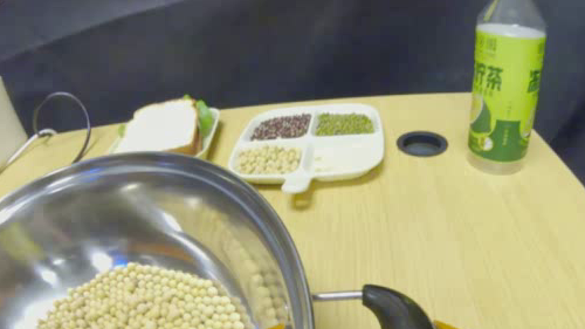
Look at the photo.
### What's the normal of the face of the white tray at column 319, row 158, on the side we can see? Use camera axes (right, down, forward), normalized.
x=-0.17, y=-0.82, z=-0.54

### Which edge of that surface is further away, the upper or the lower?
Upper.

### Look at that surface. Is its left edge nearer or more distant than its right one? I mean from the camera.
More distant.

